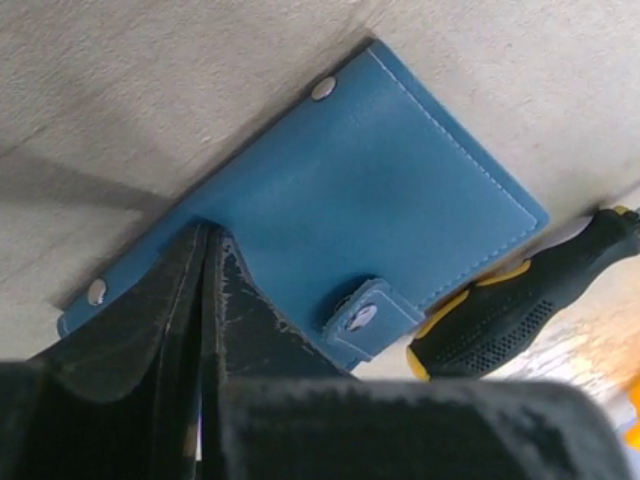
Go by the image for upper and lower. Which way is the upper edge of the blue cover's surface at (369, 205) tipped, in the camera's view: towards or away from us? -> Towards us
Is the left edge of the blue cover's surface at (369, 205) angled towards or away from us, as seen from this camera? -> Towards us
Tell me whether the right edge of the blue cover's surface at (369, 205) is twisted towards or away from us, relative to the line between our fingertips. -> Away from us
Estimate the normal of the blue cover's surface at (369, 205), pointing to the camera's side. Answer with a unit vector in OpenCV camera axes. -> [0.26, 0.64, -0.72]
